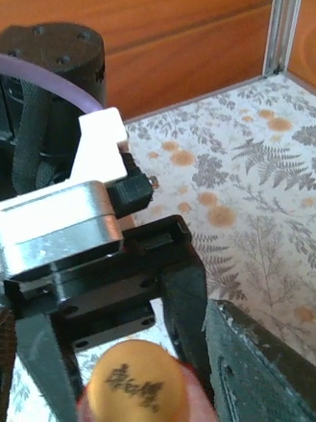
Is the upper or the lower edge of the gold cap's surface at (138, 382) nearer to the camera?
lower

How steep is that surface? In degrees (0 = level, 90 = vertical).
4 deg

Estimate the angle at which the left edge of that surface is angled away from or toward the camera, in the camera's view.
5 deg away

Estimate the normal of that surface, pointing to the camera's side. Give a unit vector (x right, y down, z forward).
[-0.05, -0.61, -0.79]

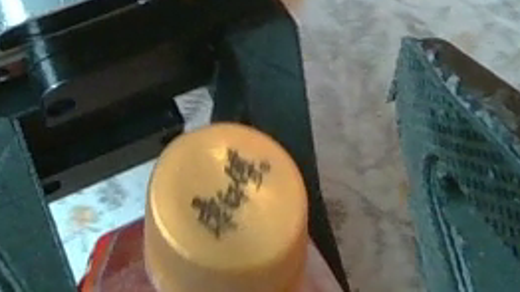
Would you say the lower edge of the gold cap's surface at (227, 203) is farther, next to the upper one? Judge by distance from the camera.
no

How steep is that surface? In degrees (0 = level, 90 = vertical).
7 deg

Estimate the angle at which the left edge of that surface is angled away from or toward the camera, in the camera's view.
5 deg toward

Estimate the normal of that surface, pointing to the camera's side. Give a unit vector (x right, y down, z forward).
[0.11, -0.42, -0.90]

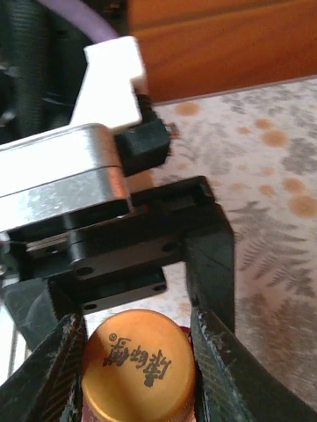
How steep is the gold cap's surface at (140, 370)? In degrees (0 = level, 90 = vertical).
8 deg

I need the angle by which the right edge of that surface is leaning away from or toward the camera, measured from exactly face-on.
7 deg toward

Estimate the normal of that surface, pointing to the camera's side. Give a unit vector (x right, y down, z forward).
[-0.09, -0.51, -0.85]

